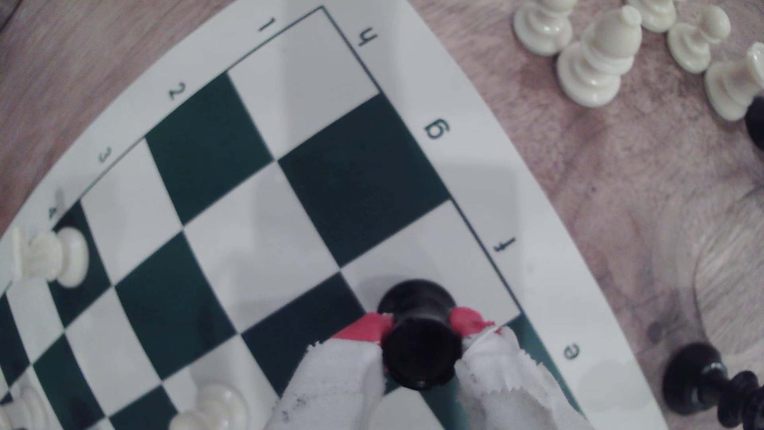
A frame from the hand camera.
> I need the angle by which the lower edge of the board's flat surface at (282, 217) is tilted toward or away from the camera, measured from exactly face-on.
6° toward
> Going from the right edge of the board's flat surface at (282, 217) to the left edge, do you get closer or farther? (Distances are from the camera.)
Farther
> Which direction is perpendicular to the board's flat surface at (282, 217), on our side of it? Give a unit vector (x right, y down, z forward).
[-0.10, -0.10, -0.99]
